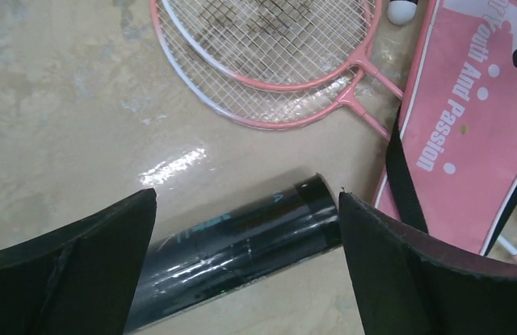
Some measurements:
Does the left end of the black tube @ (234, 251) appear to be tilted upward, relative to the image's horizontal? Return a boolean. False
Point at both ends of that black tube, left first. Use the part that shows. (116, 303) and (336, 205)
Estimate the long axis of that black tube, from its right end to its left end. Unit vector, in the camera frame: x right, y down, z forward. (-0.92, 0.40, 0.02)
